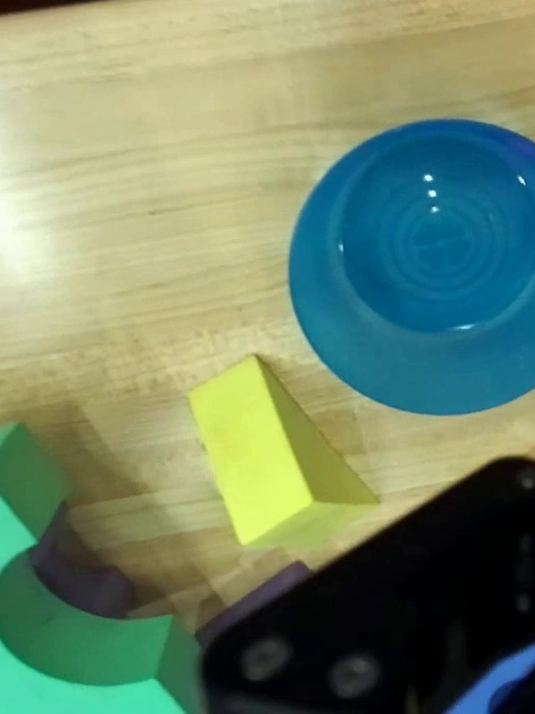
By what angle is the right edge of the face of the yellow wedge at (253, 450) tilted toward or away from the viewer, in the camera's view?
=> Toward by 32 degrees.
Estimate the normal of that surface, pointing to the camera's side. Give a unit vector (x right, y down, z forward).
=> x=-0.52, y=-0.20, z=-0.83
